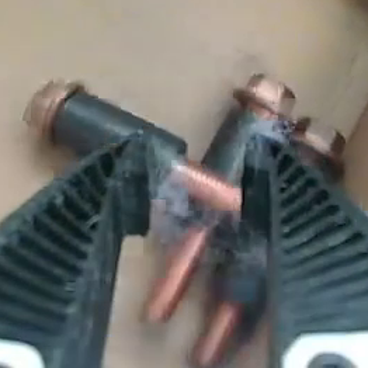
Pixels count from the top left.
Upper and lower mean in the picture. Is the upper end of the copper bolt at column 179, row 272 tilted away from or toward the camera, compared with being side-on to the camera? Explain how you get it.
Ends: upper column 203, row 223; lower column 152, row 323
Axis, lower to upper (right, down, forward): x=0.46, y=-0.87, z=-0.15
Result: Toward
